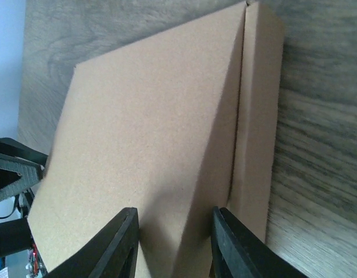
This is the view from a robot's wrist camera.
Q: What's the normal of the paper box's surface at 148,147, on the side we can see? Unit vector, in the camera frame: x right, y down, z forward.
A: [-0.67, -0.28, -0.69]
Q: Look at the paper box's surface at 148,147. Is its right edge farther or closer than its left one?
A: Closer
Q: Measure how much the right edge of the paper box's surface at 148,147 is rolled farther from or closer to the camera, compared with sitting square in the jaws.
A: 43 degrees closer to the camera
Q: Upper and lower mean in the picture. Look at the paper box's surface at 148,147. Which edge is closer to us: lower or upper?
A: The lower edge
